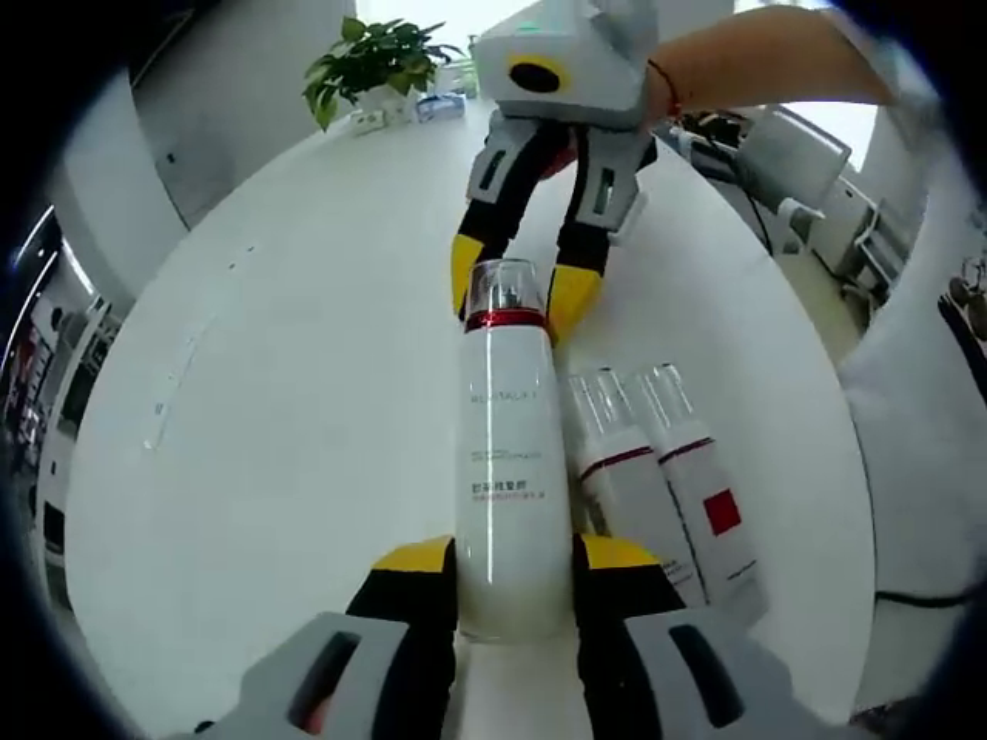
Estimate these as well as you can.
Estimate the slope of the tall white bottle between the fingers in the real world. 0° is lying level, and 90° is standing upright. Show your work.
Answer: Ends: lower (519, 640); upper (500, 260)
Axis, upper to lower (right, down, forward): (0.02, 0.84, -0.54)
Up: (-0.10, -0.56, -0.82)
Result: 2°.
